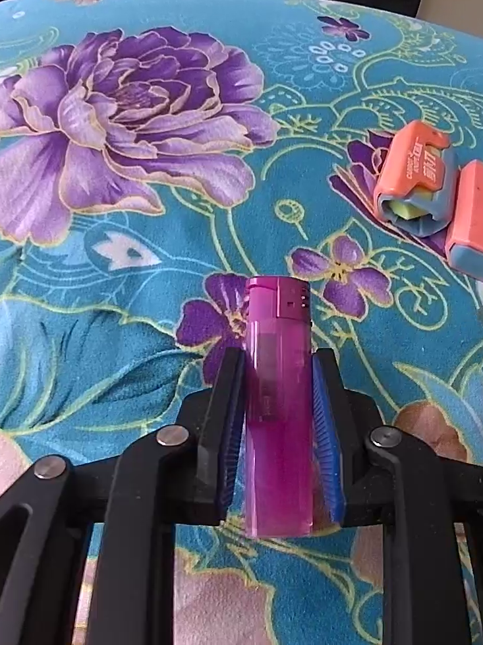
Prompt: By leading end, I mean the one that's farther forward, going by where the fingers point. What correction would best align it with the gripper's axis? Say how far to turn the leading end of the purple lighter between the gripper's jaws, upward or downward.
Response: turn it 53° downward

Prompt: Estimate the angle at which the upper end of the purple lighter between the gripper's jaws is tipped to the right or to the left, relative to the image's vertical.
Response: 0°

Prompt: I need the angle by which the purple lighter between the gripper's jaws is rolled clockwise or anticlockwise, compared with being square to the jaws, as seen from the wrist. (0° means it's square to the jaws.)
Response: 0°

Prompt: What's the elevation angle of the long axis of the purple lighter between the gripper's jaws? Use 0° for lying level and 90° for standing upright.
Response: 13°

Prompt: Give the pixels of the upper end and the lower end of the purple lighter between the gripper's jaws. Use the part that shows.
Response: (278,275) and (280,538)

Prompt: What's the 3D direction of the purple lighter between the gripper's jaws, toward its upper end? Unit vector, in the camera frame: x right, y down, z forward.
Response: [0.02, -0.98, 0.21]

